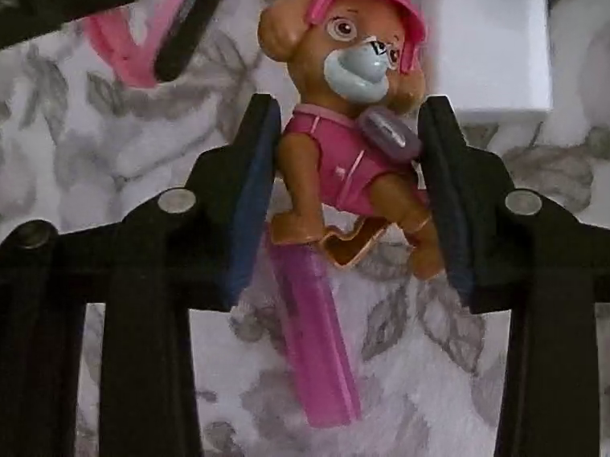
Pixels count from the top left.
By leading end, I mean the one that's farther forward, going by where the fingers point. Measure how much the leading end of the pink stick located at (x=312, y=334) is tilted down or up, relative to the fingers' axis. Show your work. Ends: upper (x=292, y=240); lower (x=334, y=426)
Axis, lower to upper (right, down, forward): (-0.18, -0.98, 0.04)
Fingers: (0.06, -0.69, 0.72)
Result: 44° up
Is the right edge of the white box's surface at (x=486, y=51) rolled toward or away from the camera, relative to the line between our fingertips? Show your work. Normal (right, down, forward): (-0.31, 0.03, -0.95)
Line between the fingertips: (1.00, 0.02, -0.07)
Result: Toward the camera
